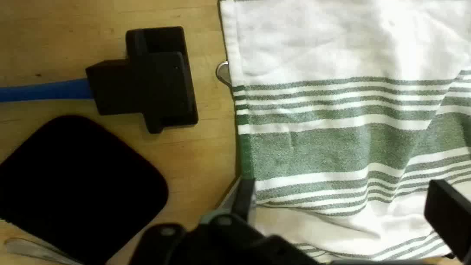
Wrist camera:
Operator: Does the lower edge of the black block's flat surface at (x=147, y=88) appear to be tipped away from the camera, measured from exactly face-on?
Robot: yes
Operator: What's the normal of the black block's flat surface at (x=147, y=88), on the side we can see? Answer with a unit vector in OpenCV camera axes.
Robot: [0.04, 0.36, -0.93]
